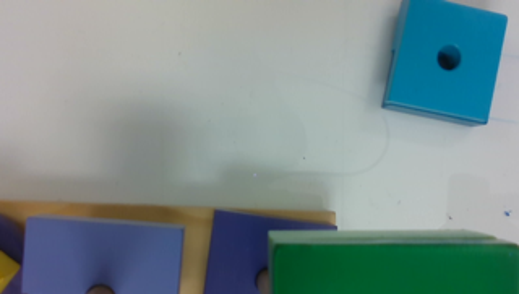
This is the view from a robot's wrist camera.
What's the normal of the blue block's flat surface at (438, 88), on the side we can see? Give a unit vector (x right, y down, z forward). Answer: [0.05, -0.02, -1.00]
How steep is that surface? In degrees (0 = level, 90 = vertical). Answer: 3 degrees
